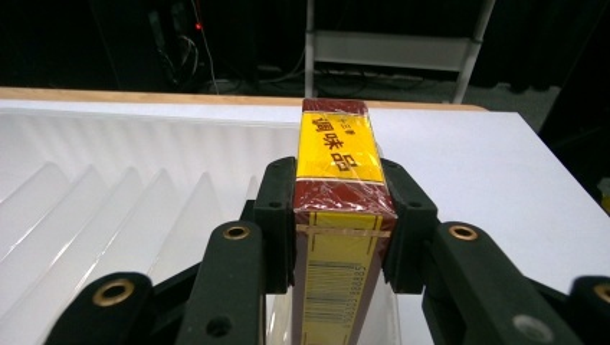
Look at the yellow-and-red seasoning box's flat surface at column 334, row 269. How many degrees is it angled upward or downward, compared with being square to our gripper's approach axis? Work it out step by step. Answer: Normal (right, down, forward): (-0.04, 0.57, -0.82)
Fingers: (-0.01, -0.31, 0.95)
Result: 17 deg downward
